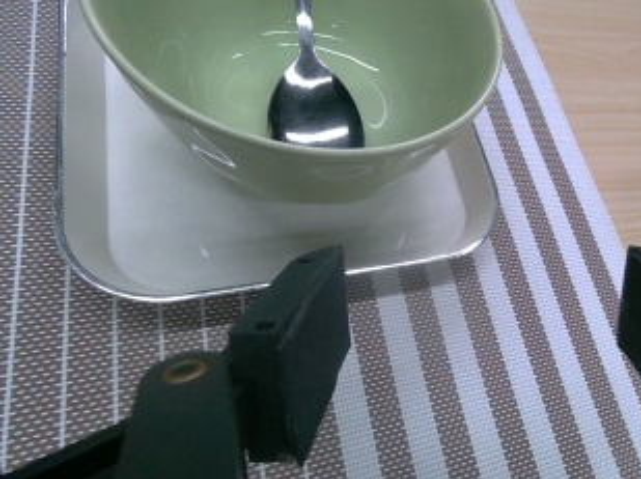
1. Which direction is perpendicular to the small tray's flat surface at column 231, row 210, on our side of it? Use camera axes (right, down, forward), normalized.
[0.07, -0.42, -0.91]
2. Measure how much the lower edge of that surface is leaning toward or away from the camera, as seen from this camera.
28° toward
